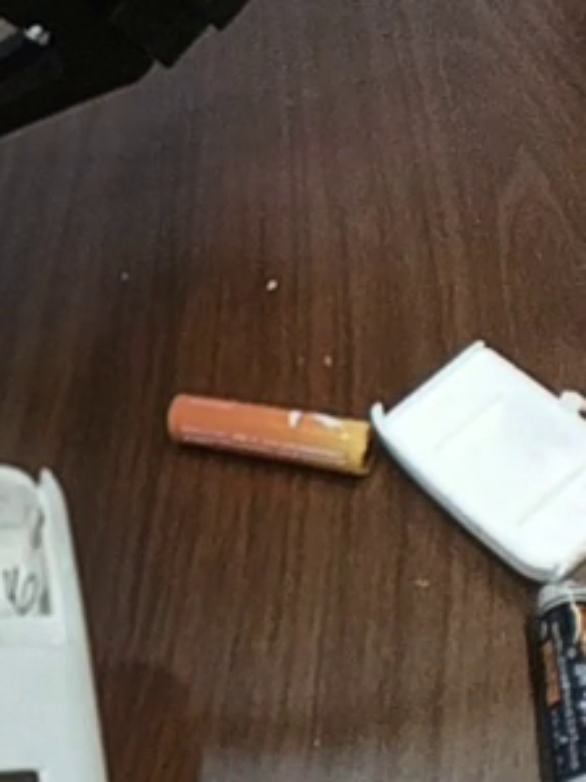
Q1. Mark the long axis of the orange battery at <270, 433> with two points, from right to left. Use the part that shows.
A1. <372, 451> and <169, 416>

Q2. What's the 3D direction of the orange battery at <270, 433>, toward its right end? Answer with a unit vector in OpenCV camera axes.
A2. (0.93, 0.12, -0.35)

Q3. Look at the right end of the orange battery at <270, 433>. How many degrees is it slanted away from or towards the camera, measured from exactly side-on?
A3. 22 degrees towards

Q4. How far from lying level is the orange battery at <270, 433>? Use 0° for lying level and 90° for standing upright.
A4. 0 degrees

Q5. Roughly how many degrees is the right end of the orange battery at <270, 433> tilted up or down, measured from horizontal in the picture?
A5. 10 degrees down

